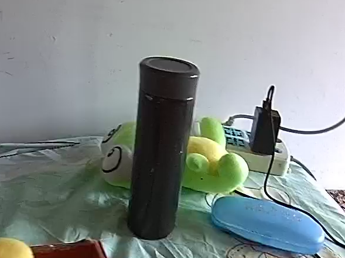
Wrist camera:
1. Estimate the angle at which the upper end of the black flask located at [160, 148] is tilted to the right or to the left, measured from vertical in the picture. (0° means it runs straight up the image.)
Right by 5 degrees.
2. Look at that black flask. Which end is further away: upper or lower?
Lower.
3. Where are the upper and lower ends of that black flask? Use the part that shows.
[167, 57] and [150, 239]
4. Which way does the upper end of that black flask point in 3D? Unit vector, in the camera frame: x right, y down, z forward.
x=0.11, y=-0.91, z=-0.40
